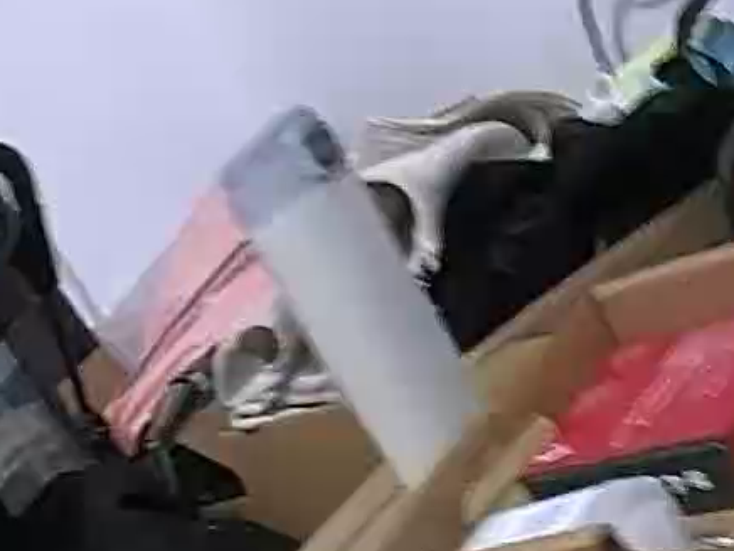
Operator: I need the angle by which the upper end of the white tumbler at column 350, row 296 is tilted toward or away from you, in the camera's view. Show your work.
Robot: Ends: upper column 259, row 127; lower column 449, row 465
Axis, lower to upper (right, down, forward): [-0.51, -0.85, -0.16]
Result: Toward by 10°.
